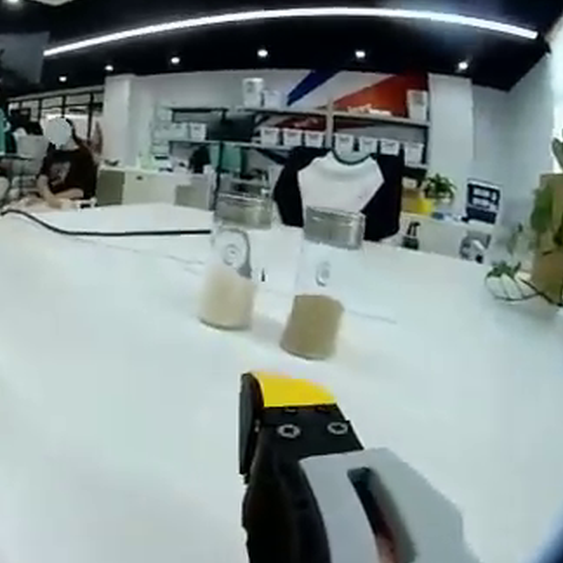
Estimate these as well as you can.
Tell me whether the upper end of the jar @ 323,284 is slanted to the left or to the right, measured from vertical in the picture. Right
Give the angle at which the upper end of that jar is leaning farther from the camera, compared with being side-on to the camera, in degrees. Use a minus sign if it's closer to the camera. -16
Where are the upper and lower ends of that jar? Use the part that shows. 335,209 and 305,358
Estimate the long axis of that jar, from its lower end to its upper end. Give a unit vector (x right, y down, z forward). x=0.16, y=-0.95, z=-0.27
